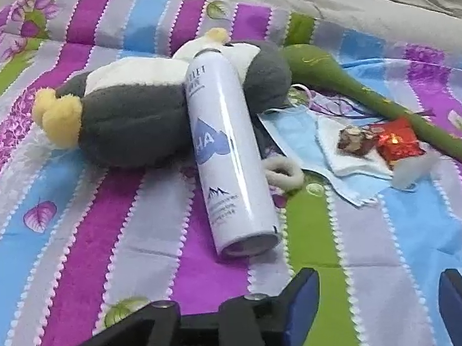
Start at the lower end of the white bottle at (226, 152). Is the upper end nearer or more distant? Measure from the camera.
more distant

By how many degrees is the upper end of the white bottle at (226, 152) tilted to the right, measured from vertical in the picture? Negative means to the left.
-13

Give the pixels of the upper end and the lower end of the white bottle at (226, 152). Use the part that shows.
(206, 49) and (252, 255)

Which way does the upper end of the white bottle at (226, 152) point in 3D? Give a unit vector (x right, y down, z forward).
x=-0.21, y=-0.85, z=0.48

